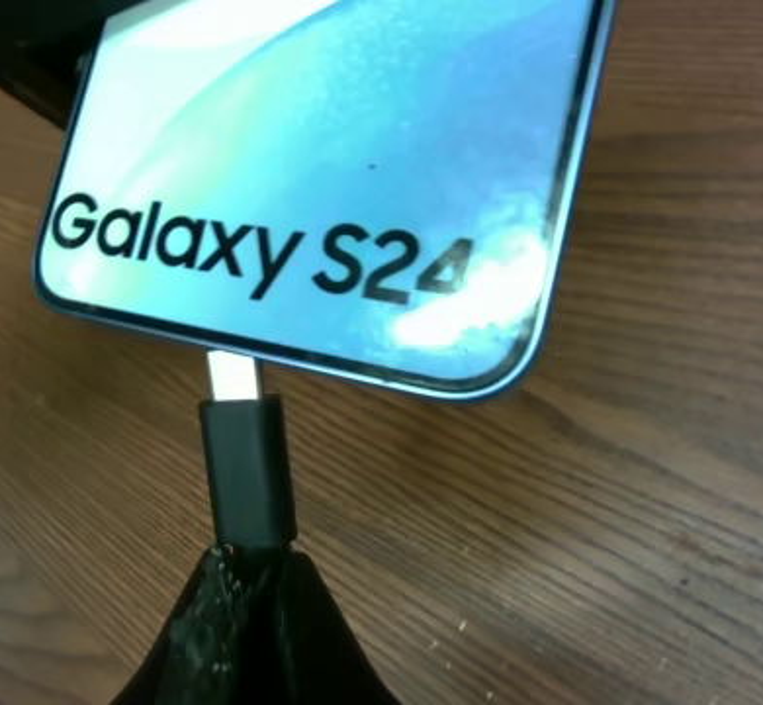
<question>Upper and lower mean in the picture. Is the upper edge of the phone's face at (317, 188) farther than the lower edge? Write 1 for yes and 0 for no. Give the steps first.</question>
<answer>Normal (right, down, forward): x=-0.21, y=-0.16, z=-0.97
Result: 1</answer>
